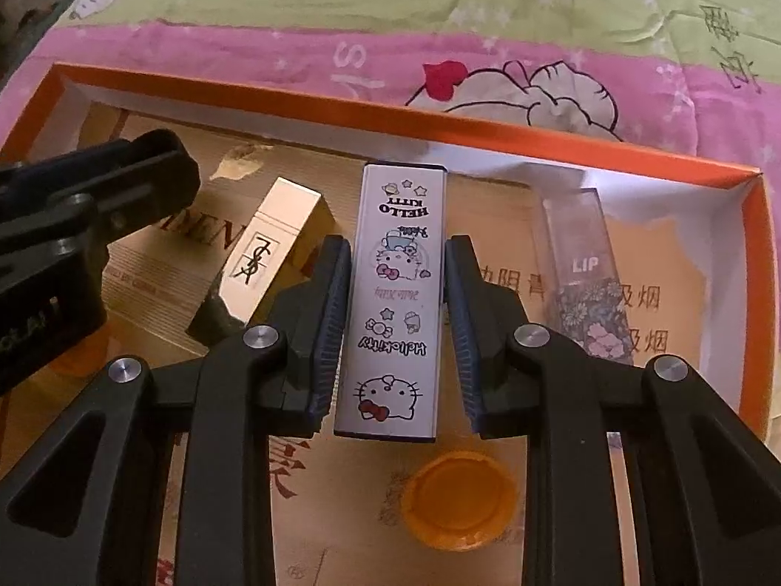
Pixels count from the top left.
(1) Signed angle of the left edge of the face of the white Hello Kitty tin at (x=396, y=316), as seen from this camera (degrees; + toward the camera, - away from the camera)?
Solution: -1
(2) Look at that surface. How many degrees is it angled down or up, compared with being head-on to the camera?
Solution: up by 12°
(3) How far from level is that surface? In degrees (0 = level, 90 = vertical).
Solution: 5°
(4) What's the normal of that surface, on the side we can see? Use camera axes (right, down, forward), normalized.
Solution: (-0.03, -0.26, -0.97)
